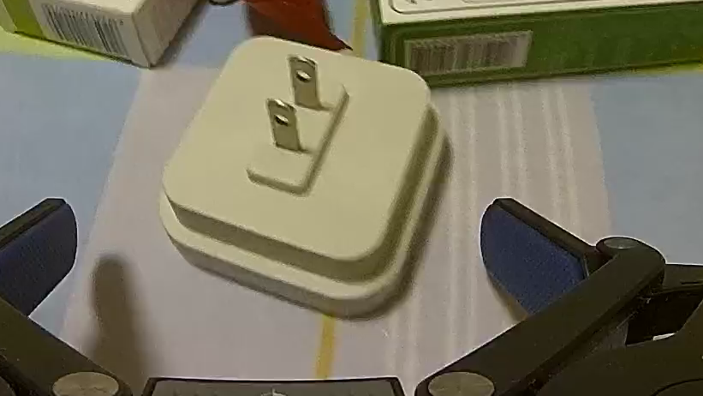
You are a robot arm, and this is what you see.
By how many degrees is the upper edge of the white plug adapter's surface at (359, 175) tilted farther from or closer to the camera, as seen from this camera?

Farther by 27 degrees.

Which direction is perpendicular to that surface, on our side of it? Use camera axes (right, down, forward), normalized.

x=-0.03, y=-0.42, z=-0.91

